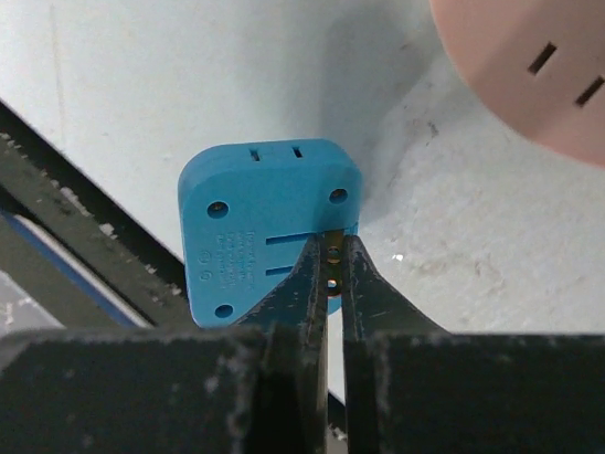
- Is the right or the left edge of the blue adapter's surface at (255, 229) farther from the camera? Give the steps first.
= Normal (right, down, forward): x=0.25, y=0.54, z=-0.81
Result: The right edge.
